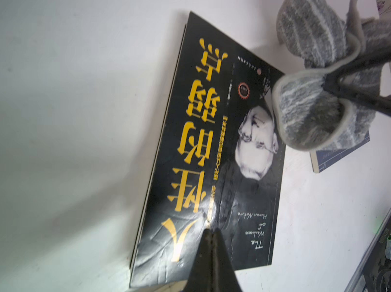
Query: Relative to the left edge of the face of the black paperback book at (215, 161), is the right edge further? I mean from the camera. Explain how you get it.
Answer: Normal (right, down, forward): [0.38, -0.02, -0.93]
Result: Yes
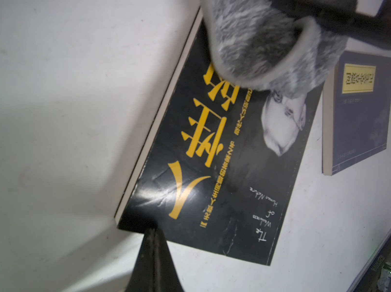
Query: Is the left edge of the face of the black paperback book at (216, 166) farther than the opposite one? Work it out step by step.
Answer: Normal (right, down, forward): [0.60, 0.07, -0.80]
Result: No
